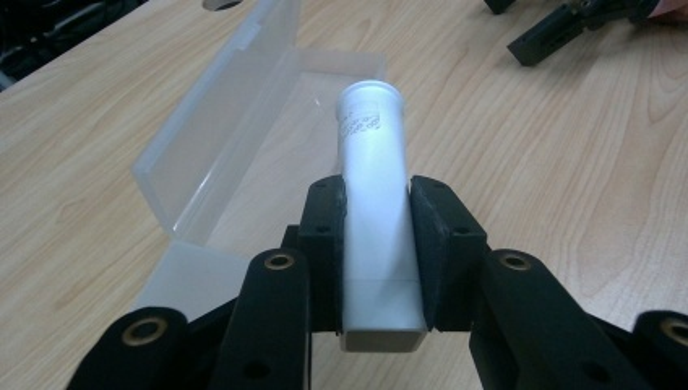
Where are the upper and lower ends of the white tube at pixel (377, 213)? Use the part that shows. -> (368, 80) and (387, 352)
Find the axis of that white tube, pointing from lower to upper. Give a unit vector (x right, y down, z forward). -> [-0.01, -0.82, 0.57]
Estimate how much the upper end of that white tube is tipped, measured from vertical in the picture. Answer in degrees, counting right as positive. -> -4
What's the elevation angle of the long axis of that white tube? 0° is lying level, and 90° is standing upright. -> 1 degree
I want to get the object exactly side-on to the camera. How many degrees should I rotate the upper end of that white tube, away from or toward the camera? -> turn it 37 degrees toward the camera
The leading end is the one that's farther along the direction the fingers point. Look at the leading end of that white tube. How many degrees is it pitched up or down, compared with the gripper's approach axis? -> 38 degrees up
